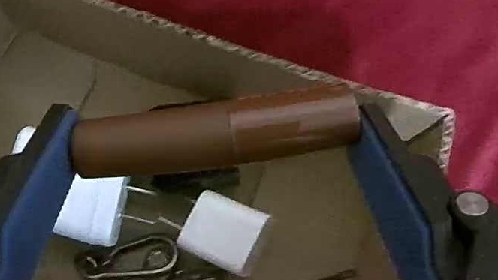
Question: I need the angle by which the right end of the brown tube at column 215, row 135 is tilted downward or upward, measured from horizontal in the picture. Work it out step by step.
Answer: Ends: right column 358, row 106; left column 71, row 154
Result: 10 degrees up.

